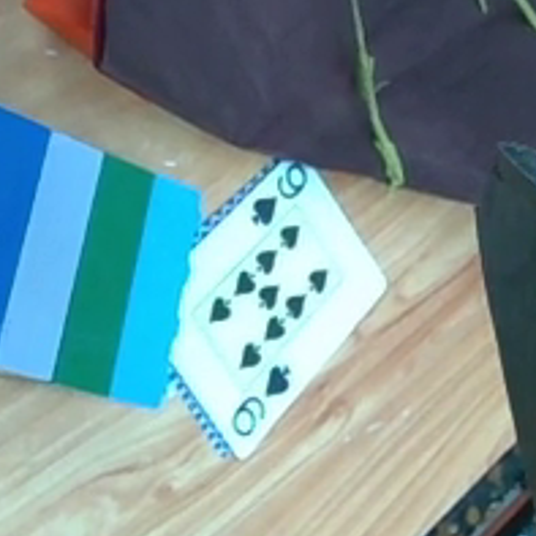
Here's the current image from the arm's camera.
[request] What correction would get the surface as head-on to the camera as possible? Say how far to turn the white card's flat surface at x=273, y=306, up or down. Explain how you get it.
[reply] Normal (right, down, forward): [0.62, -0.03, -0.78]
Result: 0°
